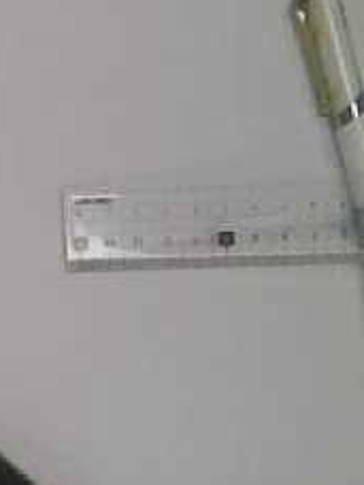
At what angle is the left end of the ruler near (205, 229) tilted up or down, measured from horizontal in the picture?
down by 2°
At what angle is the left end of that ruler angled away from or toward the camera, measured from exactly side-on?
toward the camera by 26°
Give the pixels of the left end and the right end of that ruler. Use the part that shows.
(64, 234) and (361, 222)
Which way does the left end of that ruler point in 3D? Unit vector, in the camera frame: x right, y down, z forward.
[-0.91, 0.04, -0.42]
